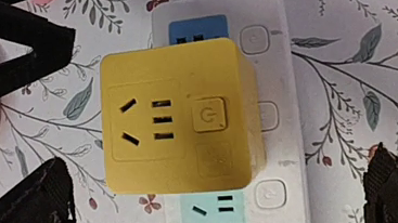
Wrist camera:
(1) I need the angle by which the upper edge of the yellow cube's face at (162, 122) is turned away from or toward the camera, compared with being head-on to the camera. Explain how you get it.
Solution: Normal (right, down, forward): (-0.26, -0.04, -0.96)
Result: Away from the camera by 1 degree.
